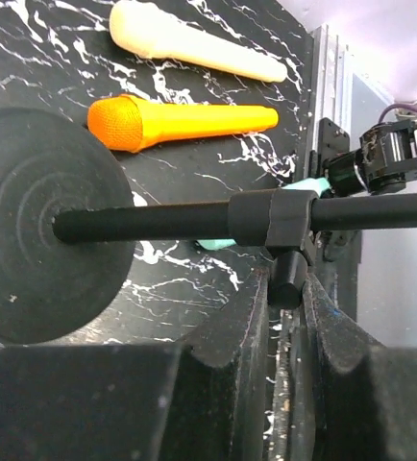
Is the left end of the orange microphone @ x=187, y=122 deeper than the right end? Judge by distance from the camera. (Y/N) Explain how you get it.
Ends: left x=88, y=126; right x=278, y=119
Axis, right to left (right, down, forward): x=-0.70, y=0.25, z=-0.67
Result: N
